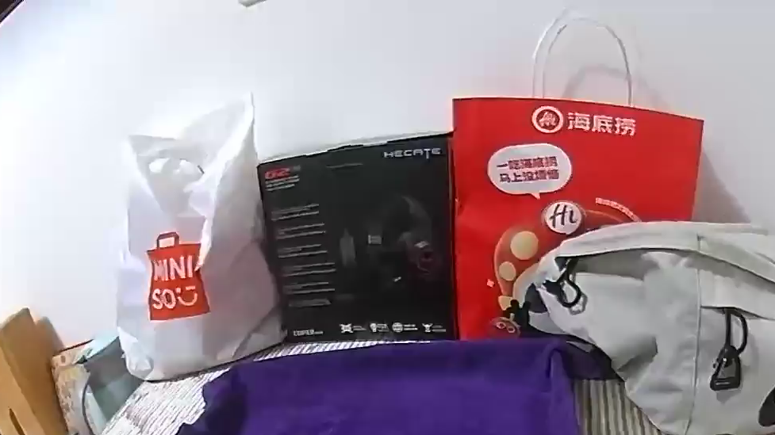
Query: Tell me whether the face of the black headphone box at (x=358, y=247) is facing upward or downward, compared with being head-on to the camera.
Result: down
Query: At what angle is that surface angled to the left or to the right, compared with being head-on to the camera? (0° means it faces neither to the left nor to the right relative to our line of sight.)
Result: left by 21°
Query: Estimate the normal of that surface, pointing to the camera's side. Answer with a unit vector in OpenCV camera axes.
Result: x=-0.30, y=0.22, z=-0.93
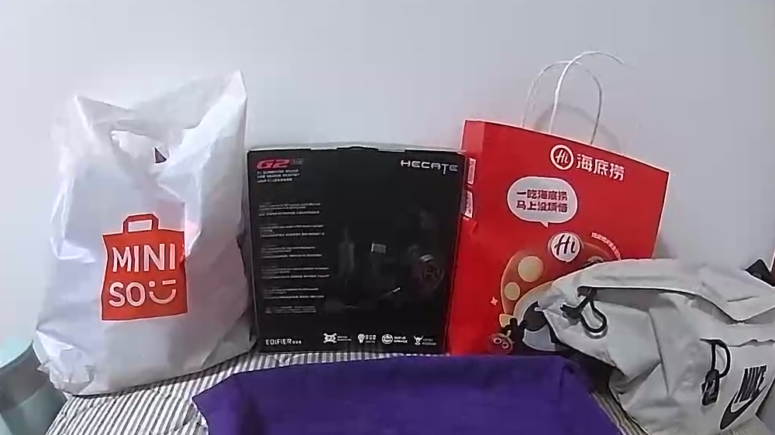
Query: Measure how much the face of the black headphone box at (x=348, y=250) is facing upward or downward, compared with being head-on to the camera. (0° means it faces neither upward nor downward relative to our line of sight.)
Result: down by 15°
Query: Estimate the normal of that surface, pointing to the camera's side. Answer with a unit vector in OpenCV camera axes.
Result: x=0.08, y=0.19, z=-0.98
